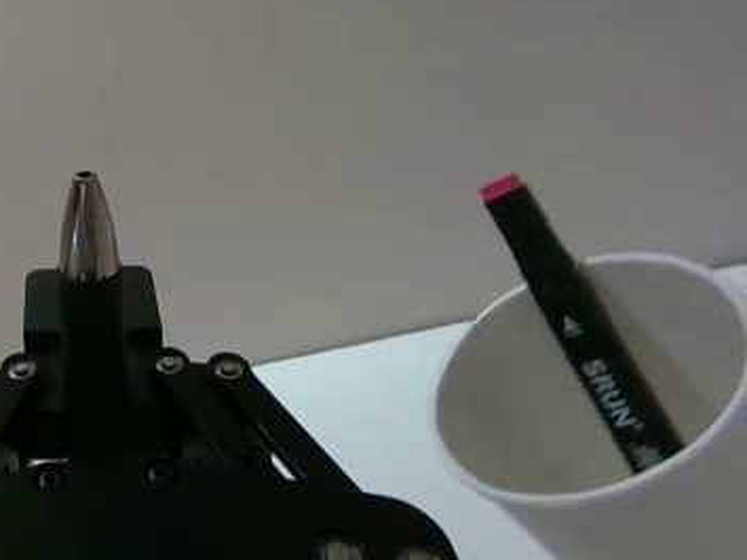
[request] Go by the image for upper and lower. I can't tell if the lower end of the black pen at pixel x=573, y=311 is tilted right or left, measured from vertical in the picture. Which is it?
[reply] Right.
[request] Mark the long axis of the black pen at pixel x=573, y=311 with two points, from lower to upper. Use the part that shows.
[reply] x=664, y=465 and x=496, y=181
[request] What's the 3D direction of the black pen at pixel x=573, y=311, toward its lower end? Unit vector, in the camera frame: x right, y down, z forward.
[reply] x=0.42, y=0.91, z=-0.02
